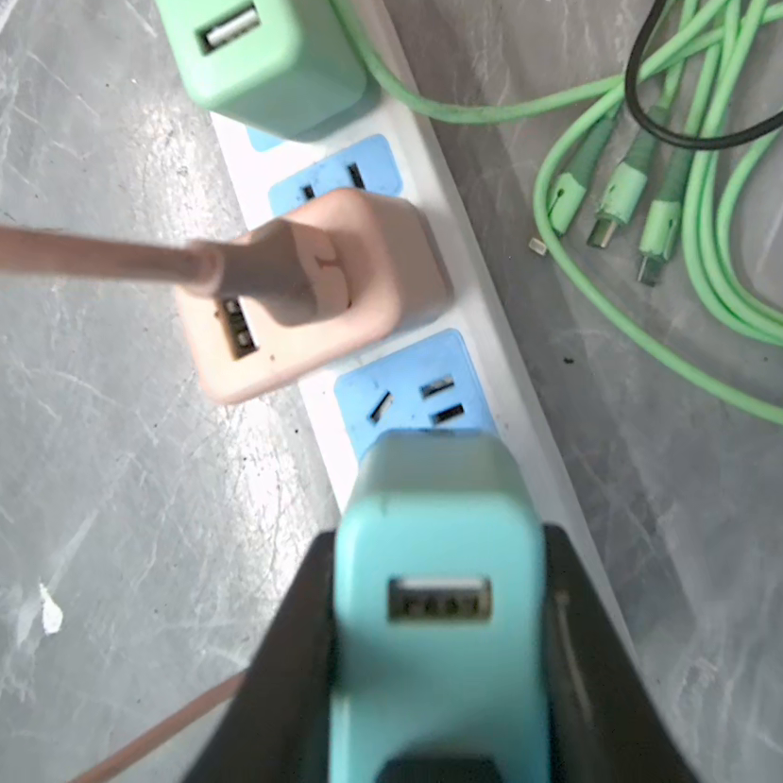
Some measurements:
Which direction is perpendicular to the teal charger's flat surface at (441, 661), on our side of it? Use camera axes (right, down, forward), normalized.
[-0.07, 0.14, -0.99]
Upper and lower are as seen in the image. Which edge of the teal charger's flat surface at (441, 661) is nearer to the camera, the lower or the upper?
the upper edge
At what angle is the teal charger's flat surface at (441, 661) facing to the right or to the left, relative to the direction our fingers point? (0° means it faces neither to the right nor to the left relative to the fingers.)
0 degrees
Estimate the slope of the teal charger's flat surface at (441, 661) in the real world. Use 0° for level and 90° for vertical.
11 degrees
